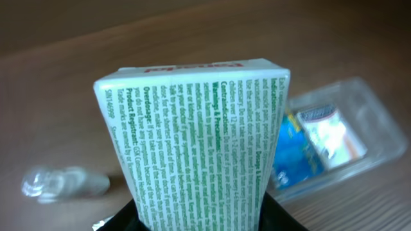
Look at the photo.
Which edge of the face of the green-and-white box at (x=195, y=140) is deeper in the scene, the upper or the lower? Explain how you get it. Normal (right, down, forward): x=0.07, y=0.33, z=-0.94
Result: lower
